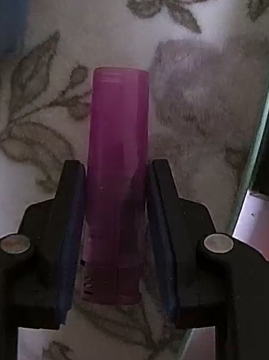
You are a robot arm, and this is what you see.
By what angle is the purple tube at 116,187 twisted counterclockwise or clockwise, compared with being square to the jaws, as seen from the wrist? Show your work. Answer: Ends: upper 119,68; lower 112,304
Axis, lower to upper (right, down, forward): x=0.03, y=-1.00, z=-0.04
Fingers: x=-0.06, y=-0.52, z=0.85
Result: 2° clockwise.
